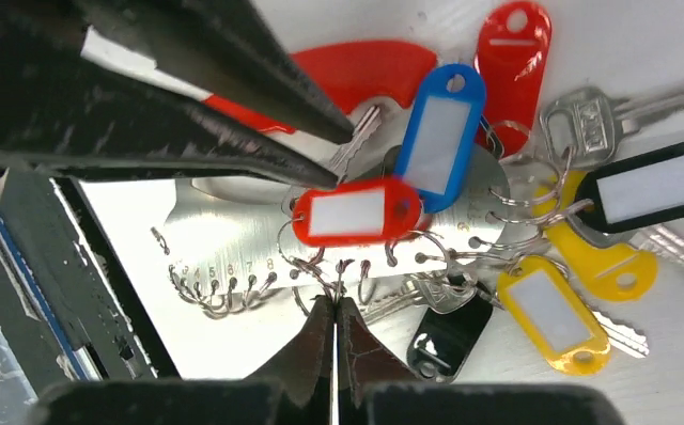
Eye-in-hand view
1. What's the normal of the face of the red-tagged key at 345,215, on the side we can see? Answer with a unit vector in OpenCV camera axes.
[-0.42, -0.13, -0.90]
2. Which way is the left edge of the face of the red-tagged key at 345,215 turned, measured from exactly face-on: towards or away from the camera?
Away
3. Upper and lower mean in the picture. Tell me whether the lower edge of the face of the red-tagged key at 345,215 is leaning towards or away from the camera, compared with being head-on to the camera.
Towards
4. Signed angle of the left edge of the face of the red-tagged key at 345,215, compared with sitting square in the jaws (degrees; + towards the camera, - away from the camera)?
-25
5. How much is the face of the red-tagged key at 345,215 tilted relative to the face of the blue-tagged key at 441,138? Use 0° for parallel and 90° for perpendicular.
10 degrees
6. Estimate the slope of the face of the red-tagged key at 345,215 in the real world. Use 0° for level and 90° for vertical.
16 degrees
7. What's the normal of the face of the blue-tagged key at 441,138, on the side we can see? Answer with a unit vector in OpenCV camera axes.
[-0.31, -0.01, -0.95]
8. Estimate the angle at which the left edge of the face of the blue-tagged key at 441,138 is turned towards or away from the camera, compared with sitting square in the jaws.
Away by 18 degrees
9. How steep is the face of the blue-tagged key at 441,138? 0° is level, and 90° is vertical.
9 degrees
